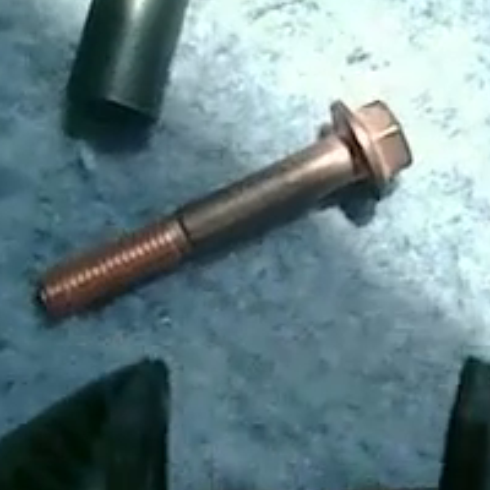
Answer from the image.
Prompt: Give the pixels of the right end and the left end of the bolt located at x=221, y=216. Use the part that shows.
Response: x=400, y=127 and x=41, y=306

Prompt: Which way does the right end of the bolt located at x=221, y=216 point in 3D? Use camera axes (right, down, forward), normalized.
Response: (0.89, -0.45, 0.03)

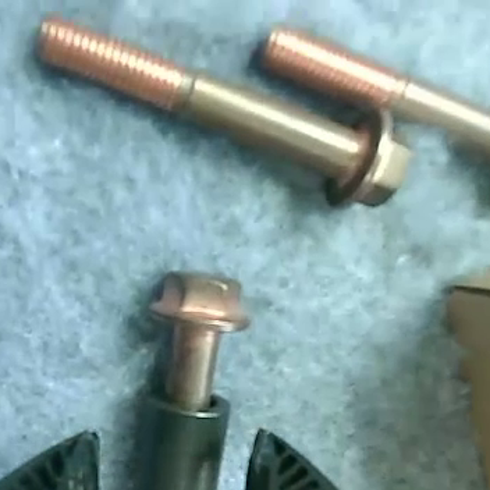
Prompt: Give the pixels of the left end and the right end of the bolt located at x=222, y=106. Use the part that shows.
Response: x=39, y=34 and x=404, y=176

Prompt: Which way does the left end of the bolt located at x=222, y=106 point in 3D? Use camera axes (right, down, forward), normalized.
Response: (-0.90, -0.33, -0.28)

